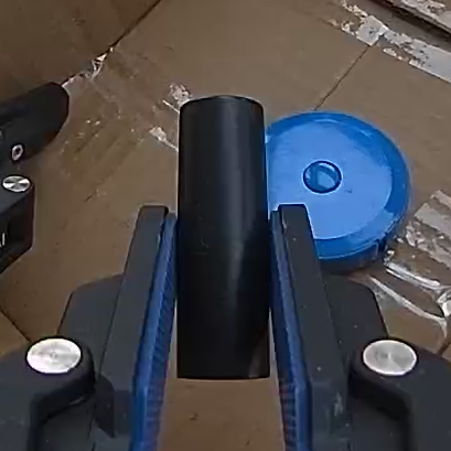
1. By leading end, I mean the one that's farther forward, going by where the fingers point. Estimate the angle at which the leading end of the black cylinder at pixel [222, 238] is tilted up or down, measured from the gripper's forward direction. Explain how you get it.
Ends: upper [224, 96]; lower [221, 378]
Axis, lower to upper (right, down, forward): (0.01, -1.00, 0.07)
Fingers: (-0.01, -0.49, 0.87)
Result: 56 deg up
